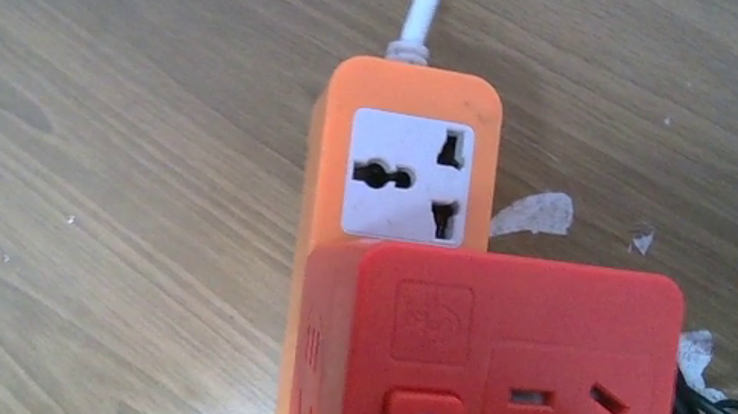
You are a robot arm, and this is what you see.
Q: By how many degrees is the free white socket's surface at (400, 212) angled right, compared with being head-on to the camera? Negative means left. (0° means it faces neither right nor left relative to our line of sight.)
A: 12
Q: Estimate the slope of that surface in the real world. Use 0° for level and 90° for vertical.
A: 19°
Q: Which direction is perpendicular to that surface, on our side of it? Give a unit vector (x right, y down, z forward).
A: [0.16, -0.11, -0.98]
